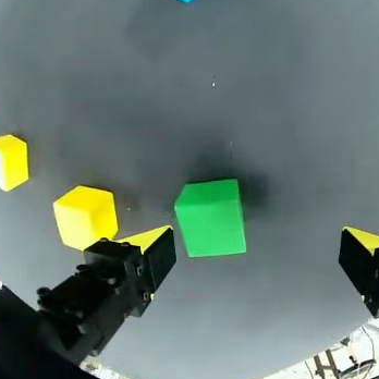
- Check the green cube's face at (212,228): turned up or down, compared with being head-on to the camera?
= Down
